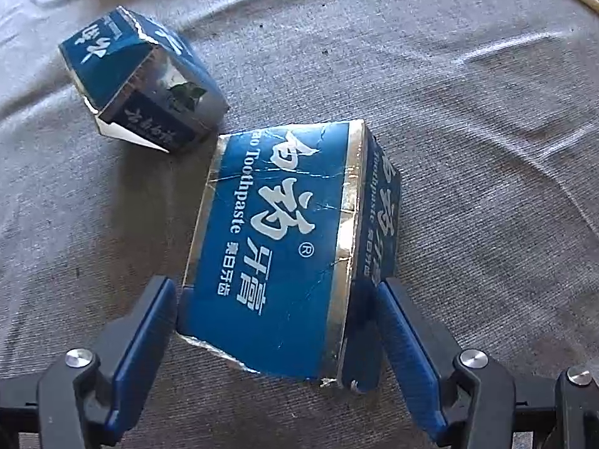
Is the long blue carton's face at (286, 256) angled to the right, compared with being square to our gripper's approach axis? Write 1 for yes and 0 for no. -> 0
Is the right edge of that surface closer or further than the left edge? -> Closer.
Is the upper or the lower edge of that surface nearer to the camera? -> The lower edge.
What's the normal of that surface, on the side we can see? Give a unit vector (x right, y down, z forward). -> [-0.17, -0.33, -0.93]
